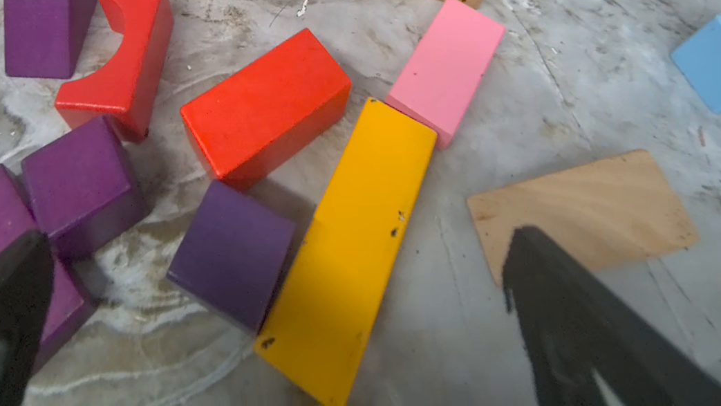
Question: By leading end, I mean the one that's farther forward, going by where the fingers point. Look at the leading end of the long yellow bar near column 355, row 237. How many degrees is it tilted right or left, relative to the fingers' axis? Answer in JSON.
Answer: {"direction": "right", "degrees": 31}

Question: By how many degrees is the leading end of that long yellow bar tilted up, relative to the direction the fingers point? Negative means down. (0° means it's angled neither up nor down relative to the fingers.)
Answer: 25

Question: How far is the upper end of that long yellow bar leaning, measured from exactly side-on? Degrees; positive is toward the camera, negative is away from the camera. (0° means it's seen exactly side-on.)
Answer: -15

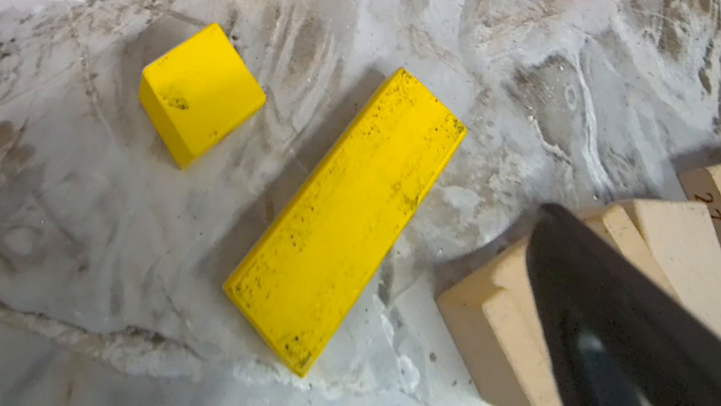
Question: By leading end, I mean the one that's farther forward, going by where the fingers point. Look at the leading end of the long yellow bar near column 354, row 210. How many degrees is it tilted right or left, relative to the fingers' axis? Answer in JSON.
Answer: {"direction": "right", "degrees": 45}

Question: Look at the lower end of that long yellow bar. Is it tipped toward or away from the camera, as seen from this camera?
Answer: toward

